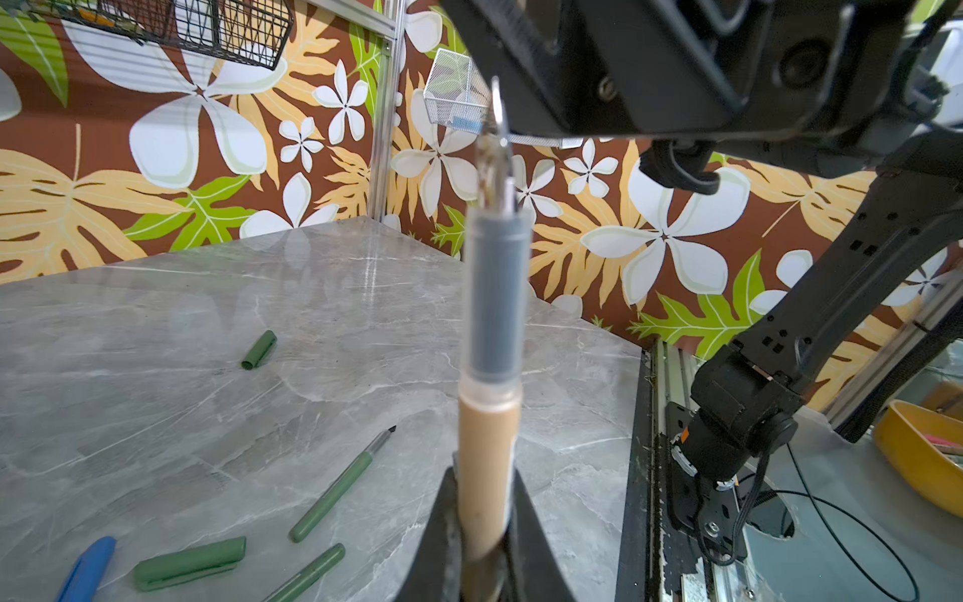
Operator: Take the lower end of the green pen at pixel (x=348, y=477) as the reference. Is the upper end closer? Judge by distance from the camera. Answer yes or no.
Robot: No.
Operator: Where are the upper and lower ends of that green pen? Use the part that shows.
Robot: (x=394, y=424) and (x=292, y=541)
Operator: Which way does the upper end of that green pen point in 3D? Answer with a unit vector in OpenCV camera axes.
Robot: (0.38, -0.35, 0.85)
